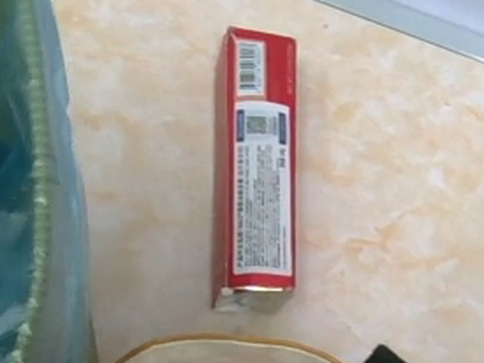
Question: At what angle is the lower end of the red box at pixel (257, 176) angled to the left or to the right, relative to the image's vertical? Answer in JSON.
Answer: {"direction": "none", "degrees": 0}

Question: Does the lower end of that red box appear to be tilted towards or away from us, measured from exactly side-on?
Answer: towards

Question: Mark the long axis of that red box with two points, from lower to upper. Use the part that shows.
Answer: (256, 309) and (258, 28)

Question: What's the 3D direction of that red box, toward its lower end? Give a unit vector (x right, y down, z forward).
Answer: x=-0.01, y=0.86, z=-0.51

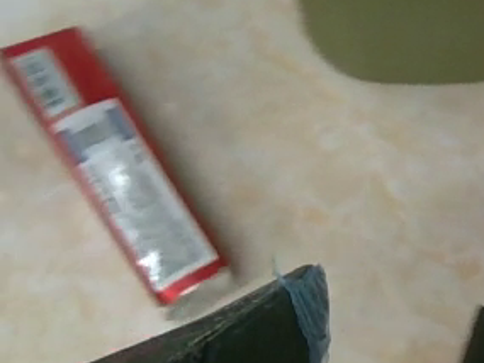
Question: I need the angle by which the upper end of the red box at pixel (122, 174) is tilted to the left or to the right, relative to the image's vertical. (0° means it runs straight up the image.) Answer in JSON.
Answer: {"direction": "left", "degrees": 32}

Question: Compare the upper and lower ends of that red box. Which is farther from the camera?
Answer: upper

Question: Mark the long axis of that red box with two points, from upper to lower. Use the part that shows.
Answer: (36, 38) and (198, 295)

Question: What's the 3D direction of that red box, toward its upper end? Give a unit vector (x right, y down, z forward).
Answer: x=-0.48, y=-0.81, z=0.33

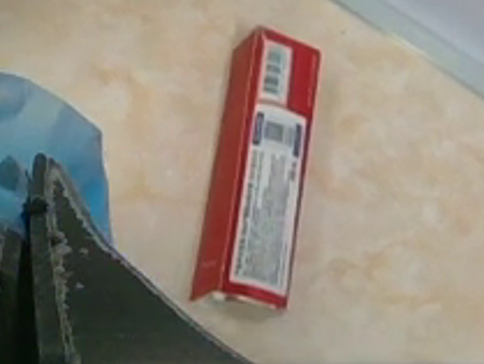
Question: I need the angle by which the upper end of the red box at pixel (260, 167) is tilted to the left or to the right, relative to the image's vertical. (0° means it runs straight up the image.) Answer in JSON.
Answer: {"direction": "right", "degrees": 8}

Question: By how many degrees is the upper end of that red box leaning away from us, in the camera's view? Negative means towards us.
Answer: 25

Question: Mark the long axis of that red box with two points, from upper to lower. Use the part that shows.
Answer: (279, 30) and (240, 307)

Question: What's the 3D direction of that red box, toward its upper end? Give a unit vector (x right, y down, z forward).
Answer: x=0.15, y=-0.91, z=0.39

